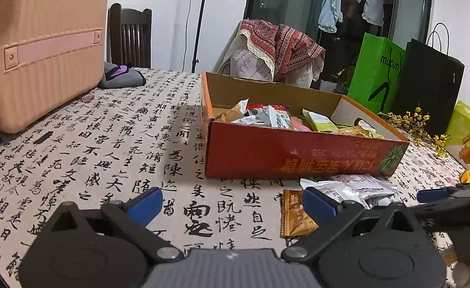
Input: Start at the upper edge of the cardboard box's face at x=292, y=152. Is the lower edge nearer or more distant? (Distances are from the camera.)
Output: More distant.
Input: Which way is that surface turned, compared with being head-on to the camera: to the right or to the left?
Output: Right.
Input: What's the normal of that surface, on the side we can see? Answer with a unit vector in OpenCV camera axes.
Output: x=0.15, y=0.56, z=-0.82
